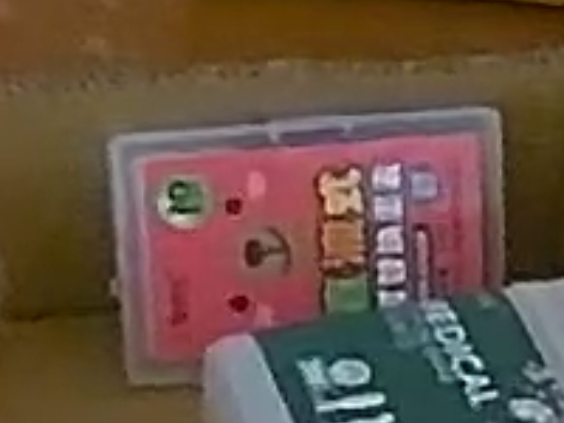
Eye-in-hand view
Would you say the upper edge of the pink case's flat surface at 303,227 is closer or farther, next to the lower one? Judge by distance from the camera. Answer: closer
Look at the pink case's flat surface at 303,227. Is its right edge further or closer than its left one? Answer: further
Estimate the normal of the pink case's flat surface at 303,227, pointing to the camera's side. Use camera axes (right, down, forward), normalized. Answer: [0.28, 0.14, -0.95]
